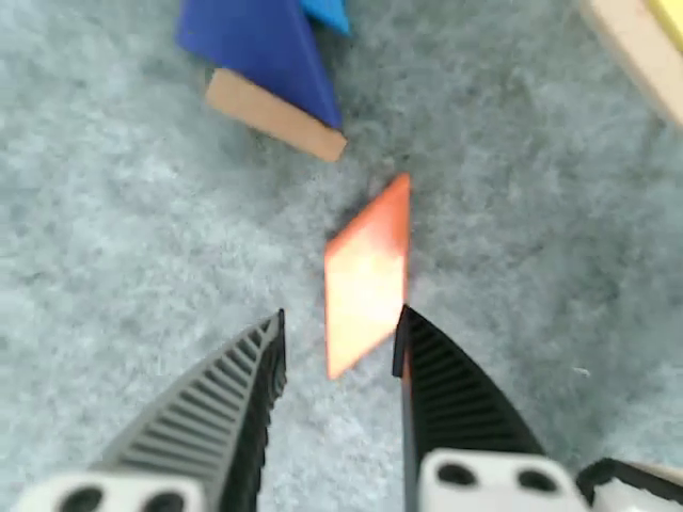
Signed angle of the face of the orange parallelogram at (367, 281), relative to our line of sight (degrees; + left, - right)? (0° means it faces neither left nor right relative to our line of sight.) -5
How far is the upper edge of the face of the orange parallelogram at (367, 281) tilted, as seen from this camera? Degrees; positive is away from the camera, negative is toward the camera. -26
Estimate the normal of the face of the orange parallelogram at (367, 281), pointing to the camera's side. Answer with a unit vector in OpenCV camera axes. [0.02, 0.38, -0.92]
